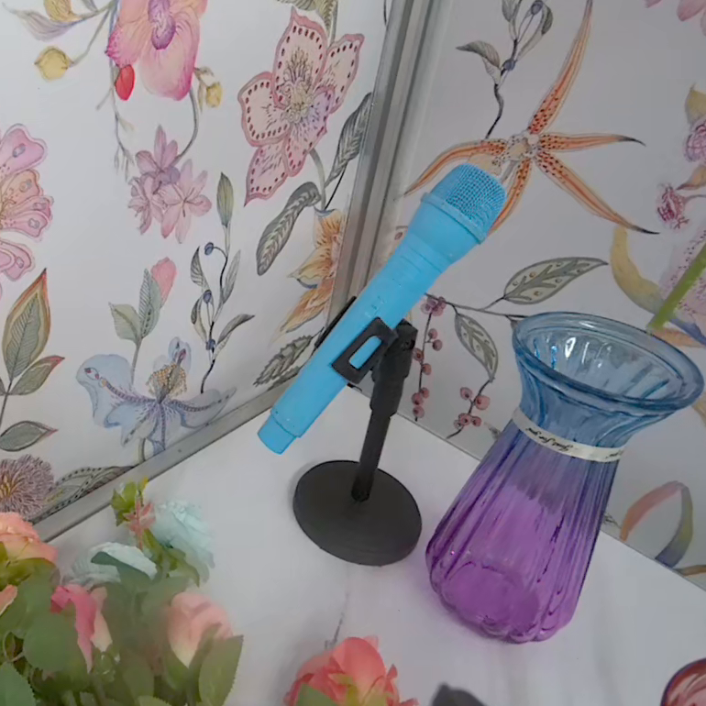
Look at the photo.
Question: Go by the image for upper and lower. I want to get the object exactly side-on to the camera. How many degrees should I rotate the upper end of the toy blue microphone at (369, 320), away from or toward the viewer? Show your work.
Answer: Ends: upper (489, 174); lower (266, 446)
Axis, lower to upper (right, down, forward): [0.64, -0.76, -0.11]
Result: turn it away from the viewer by 3°

